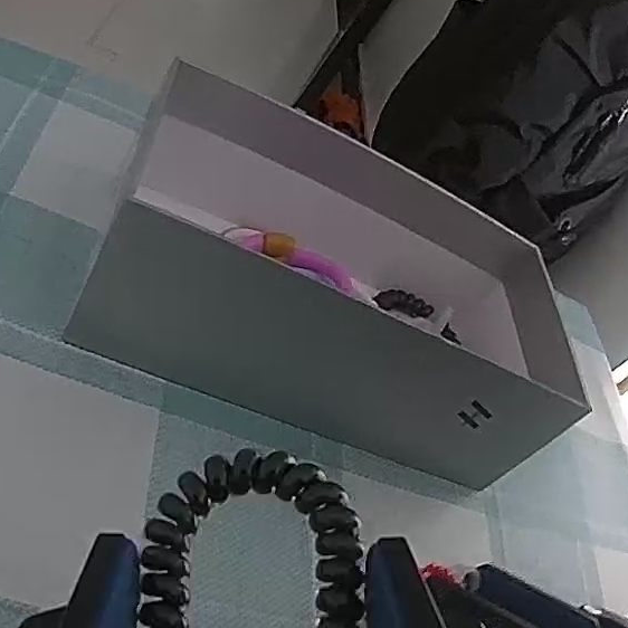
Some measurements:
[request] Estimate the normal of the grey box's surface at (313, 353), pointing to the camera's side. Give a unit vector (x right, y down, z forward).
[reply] x=0.01, y=0.70, z=-0.71
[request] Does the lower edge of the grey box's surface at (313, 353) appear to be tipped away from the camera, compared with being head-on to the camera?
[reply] yes
